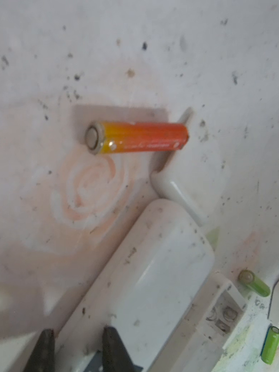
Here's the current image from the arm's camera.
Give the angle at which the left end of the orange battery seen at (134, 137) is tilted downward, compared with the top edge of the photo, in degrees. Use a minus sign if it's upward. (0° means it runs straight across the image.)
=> 0
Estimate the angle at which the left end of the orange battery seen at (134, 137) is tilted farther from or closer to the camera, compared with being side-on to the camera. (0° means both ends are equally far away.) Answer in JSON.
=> {"direction": "closer", "degrees": 43}
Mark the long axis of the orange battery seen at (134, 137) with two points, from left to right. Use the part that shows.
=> (84, 137) and (188, 137)
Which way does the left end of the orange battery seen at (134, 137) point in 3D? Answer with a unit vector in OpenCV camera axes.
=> x=-0.74, y=0.08, z=-0.67
